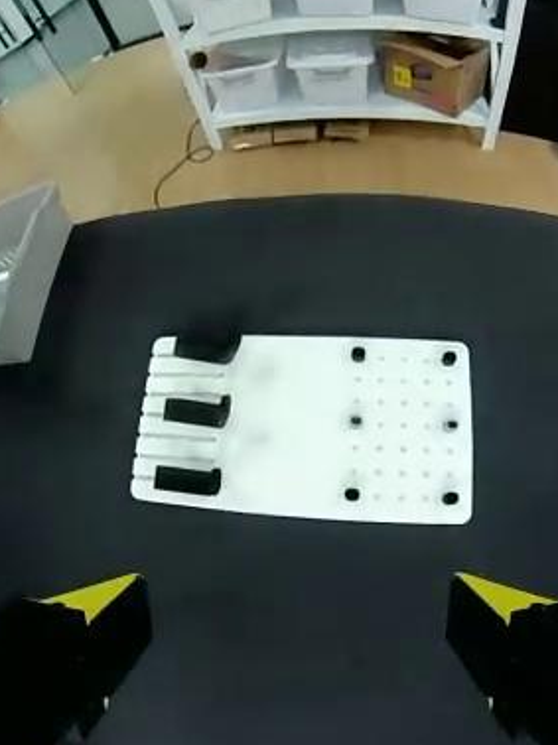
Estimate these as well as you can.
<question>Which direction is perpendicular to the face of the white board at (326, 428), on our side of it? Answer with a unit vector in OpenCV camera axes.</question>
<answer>[-0.18, -0.36, -0.91]</answer>
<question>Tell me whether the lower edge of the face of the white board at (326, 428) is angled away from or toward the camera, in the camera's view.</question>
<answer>toward</answer>
